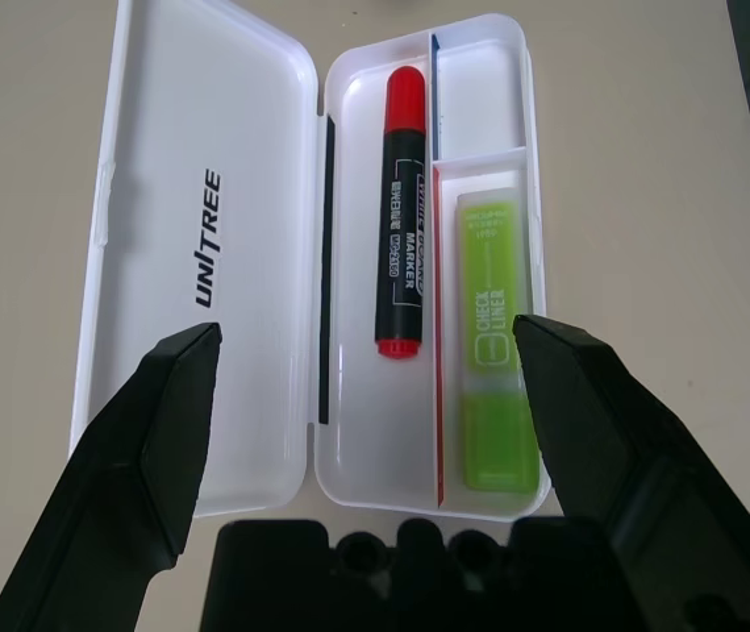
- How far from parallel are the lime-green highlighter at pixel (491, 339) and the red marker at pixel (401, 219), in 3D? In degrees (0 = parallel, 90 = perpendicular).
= 1°.
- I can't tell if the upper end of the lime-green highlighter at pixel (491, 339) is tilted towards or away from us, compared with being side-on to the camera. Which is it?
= Away.
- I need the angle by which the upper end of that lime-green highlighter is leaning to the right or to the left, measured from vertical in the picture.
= 1° left.
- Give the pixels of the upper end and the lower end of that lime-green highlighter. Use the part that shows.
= (488, 191) and (494, 491)
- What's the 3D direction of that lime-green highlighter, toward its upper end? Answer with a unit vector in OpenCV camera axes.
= x=0.03, y=-0.98, z=0.21
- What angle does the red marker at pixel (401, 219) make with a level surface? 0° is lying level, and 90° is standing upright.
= 2°.
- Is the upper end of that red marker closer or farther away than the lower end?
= Farther away.
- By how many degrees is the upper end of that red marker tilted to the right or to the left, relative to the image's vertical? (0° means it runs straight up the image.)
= 2° right.
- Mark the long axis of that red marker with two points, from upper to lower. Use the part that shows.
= (405, 66) and (397, 358)
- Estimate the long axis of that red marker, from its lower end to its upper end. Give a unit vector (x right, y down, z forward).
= x=0.04, y=-0.98, z=0.21
